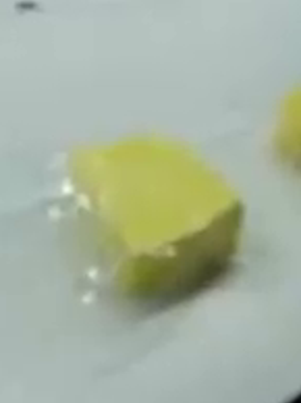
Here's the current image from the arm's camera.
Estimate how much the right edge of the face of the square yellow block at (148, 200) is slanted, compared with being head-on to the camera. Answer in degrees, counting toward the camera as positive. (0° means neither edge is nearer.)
-7
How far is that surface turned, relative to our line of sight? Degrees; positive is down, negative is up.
-46
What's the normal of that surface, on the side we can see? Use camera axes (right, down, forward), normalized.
[0.09, -0.72, -0.69]
